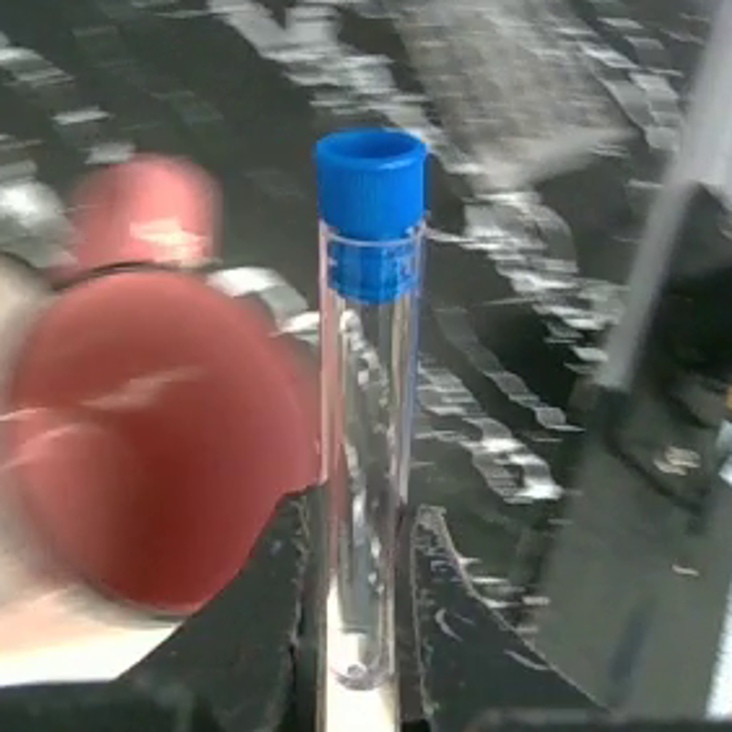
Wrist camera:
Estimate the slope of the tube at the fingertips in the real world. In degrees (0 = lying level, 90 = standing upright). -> 39 degrees.
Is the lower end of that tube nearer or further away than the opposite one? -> Further away.
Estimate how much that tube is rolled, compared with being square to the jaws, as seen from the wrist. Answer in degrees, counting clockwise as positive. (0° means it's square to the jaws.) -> 0
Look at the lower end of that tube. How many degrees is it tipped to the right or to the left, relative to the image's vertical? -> 1 degree left.
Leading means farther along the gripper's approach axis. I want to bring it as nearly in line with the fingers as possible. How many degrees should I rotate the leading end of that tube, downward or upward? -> Turn it 69 degrees down.
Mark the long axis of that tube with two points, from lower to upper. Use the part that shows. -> (367, 689) and (374, 128)
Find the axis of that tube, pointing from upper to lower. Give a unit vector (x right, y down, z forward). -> [-0.01, 0.90, 0.44]
